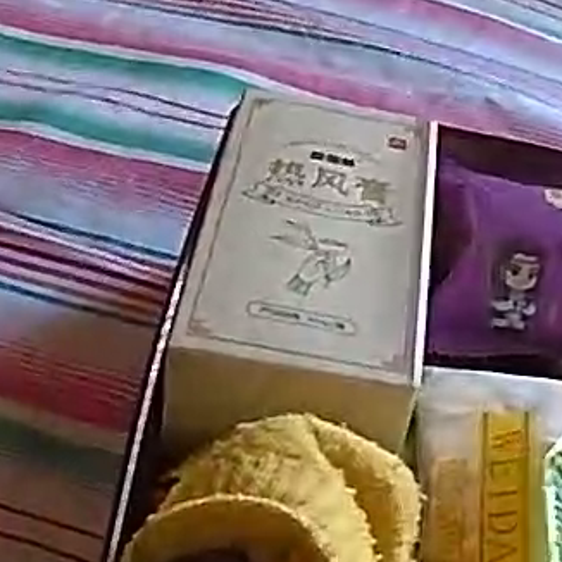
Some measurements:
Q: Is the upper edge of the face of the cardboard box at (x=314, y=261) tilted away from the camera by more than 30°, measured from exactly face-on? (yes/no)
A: yes
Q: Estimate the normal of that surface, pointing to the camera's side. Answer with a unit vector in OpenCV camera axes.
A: [0.10, -0.72, -0.69]
